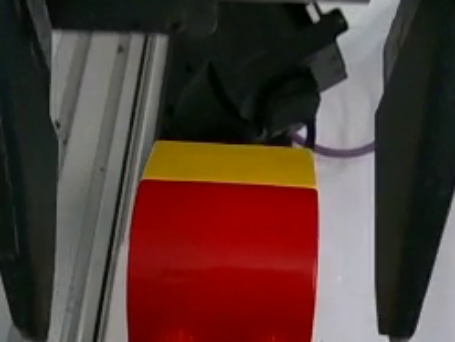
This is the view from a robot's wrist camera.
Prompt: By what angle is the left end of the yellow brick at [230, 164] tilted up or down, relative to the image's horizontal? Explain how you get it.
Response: Ends: left [144, 158]; right [316, 170]
Result: Up by 4 degrees

